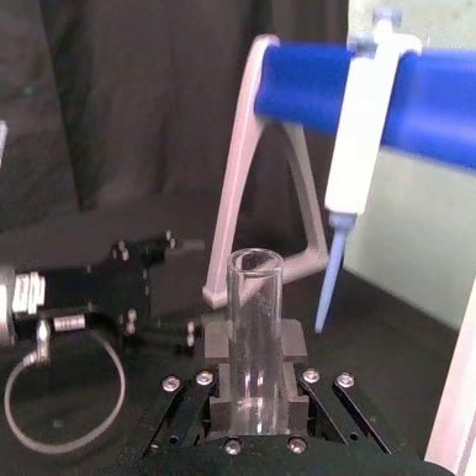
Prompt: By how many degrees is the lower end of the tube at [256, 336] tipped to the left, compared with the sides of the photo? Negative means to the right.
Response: -2

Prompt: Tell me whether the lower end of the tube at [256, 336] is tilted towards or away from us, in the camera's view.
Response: Away

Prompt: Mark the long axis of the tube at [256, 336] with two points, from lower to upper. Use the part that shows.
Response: [259, 434] and [253, 248]

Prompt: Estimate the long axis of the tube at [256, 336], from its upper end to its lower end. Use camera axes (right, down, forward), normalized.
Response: x=0.03, y=0.98, z=0.21

